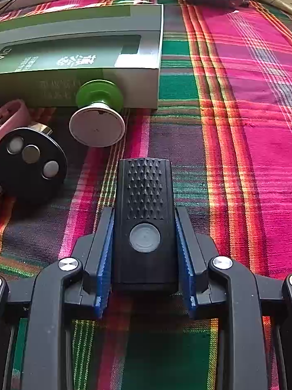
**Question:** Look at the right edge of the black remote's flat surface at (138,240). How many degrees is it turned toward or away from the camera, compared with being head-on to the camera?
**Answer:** 1 degree toward the camera.

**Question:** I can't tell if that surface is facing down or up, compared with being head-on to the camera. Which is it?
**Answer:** Up.

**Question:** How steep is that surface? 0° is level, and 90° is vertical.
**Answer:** 4 degrees.

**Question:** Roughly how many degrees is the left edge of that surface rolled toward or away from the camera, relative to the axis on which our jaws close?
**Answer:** 1 degree away from the camera.

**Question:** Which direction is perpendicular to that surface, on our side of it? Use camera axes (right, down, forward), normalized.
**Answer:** [0.00, -0.46, -0.89]

